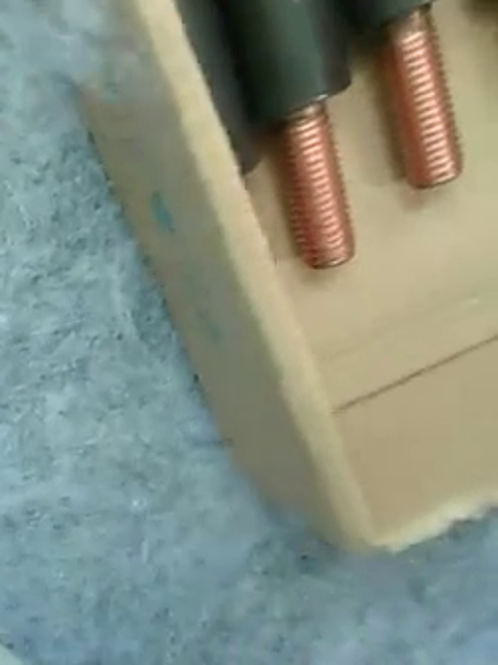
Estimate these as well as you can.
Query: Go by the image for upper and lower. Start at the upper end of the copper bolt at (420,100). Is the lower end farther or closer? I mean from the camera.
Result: Farther.
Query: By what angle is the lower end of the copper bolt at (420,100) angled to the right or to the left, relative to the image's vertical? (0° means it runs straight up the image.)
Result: To the right by 10 deg.
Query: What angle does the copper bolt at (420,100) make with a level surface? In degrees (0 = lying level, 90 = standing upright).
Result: 7 deg.
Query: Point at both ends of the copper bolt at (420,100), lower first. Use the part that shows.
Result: (435,185) and (404,13)
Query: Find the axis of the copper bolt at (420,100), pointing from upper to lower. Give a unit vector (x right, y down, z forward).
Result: x=0.24, y=0.90, z=0.37
